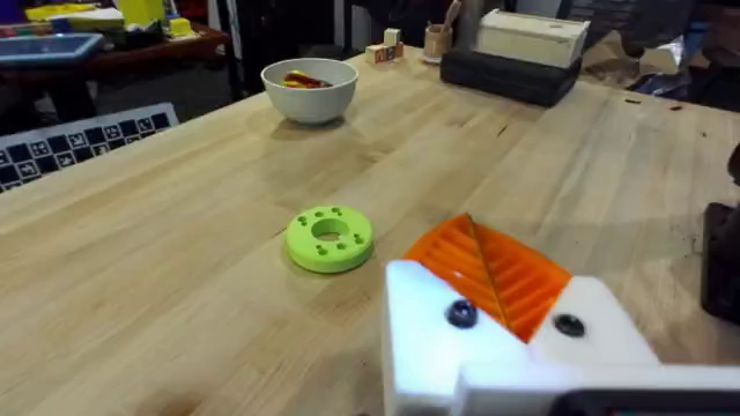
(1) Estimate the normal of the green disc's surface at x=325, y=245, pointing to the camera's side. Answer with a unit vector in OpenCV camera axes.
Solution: (0.02, -0.80, -0.60)
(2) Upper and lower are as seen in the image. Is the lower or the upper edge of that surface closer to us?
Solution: lower
